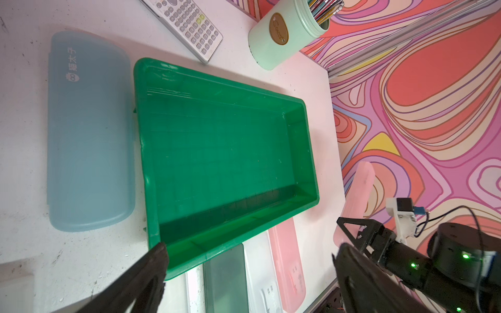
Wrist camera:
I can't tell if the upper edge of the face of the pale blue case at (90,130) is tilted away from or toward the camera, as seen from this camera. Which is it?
away
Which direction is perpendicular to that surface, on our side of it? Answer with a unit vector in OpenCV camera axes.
[0.64, -0.12, -0.76]
